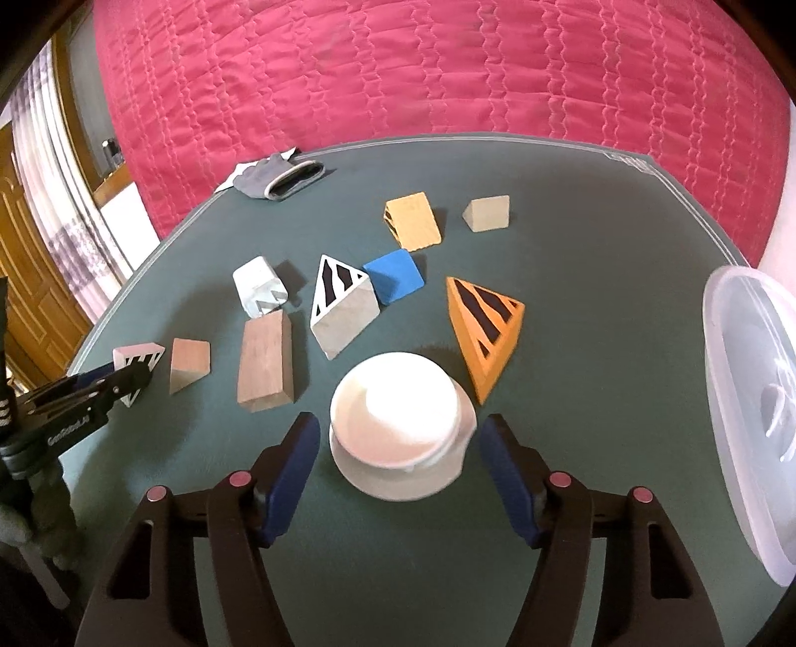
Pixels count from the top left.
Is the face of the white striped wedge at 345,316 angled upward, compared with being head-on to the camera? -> No.
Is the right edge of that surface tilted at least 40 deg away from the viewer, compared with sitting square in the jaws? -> Yes.
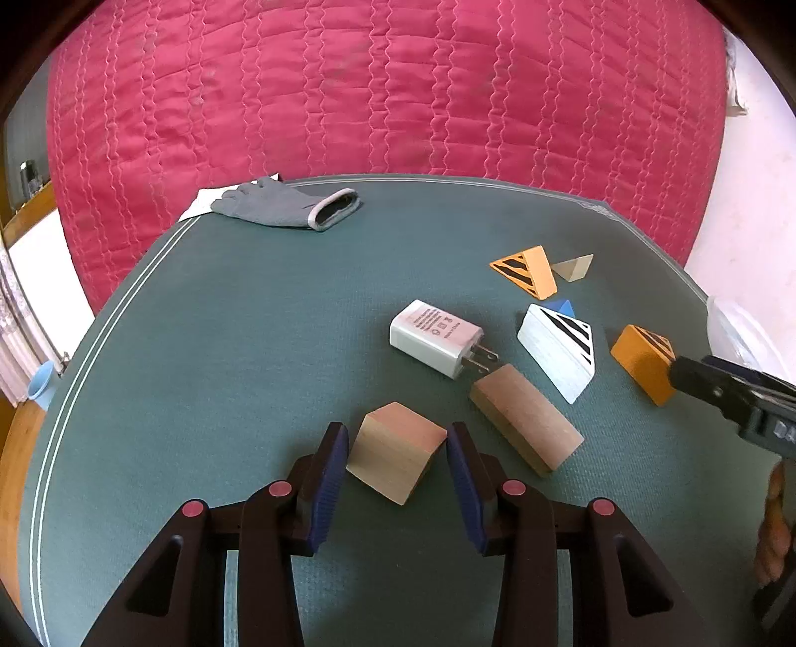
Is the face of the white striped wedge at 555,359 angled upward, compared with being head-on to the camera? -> No.
